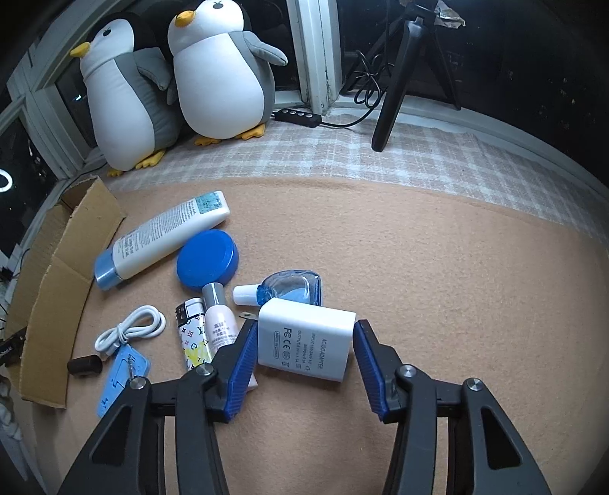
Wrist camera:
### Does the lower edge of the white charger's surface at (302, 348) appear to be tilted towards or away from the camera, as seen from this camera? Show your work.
Normal (right, down, forward): (-0.23, 0.10, -0.97)
Result: away

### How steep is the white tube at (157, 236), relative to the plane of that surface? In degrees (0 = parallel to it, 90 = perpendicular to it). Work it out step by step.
Ends: right (225, 199); left (94, 279)
Axis, left to right (right, down, forward): (0.86, -0.44, 0.25)
Other normal: (-0.23, 0.10, -0.97)
Result: 29°

